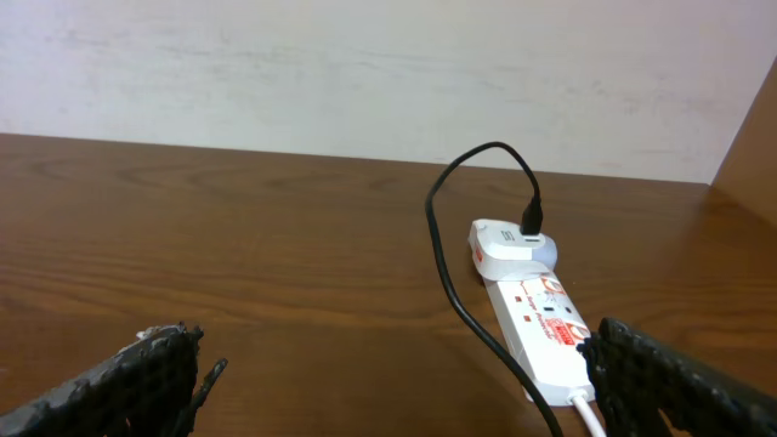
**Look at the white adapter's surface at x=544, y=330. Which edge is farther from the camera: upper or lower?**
The upper edge

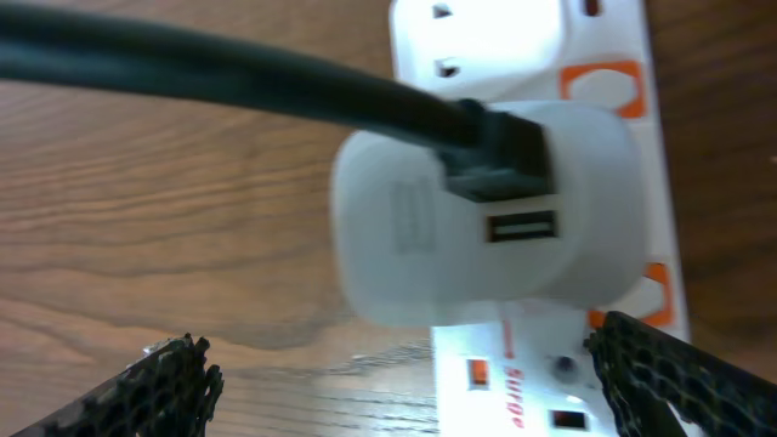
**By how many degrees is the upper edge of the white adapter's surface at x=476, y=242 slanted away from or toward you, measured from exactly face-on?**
Toward me by 3°

